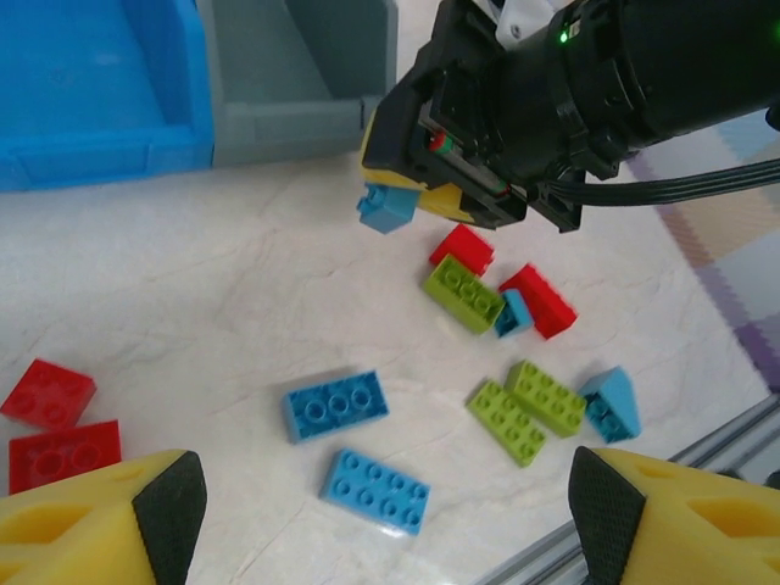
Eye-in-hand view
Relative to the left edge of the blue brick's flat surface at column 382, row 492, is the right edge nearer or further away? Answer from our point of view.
Further away.
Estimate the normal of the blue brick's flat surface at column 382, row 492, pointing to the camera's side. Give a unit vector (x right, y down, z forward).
(0.37, -0.45, -0.82)
